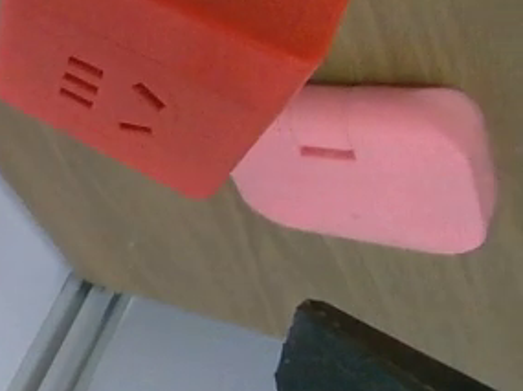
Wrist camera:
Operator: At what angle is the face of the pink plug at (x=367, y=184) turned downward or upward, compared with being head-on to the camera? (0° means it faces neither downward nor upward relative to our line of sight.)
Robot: down by 53°
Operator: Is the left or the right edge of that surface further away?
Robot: left
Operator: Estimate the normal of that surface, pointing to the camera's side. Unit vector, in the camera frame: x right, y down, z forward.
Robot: x=-0.31, y=0.78, z=-0.53
